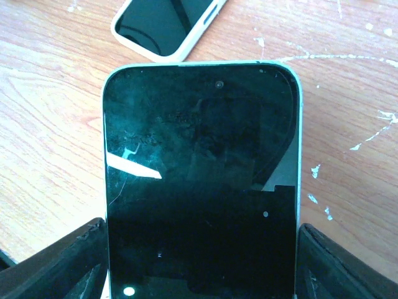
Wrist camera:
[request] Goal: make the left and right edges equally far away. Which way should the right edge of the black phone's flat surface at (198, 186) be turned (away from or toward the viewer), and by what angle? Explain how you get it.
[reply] Normal (right, down, forward): (-0.10, 0.06, -0.99)
Result: Turn it 6 degrees away from the viewer.
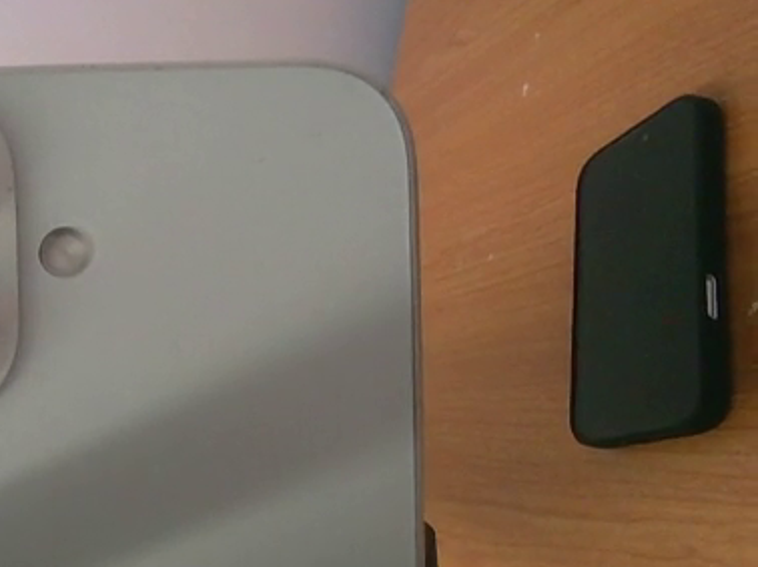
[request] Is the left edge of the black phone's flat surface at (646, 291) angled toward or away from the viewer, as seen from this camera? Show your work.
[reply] Normal (right, down, forward): (-0.90, -0.23, -0.38)
Result: Away from the viewer.
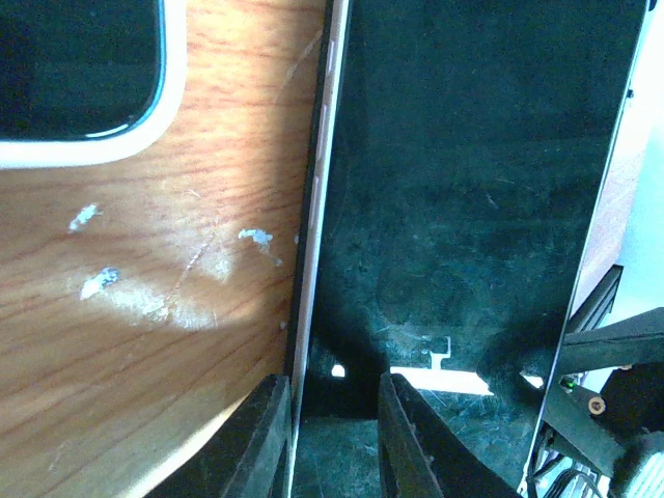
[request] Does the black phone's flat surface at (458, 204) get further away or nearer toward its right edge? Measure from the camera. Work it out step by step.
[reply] Normal (right, down, forward): (0.17, 0.25, -0.95)
Result: Further away.
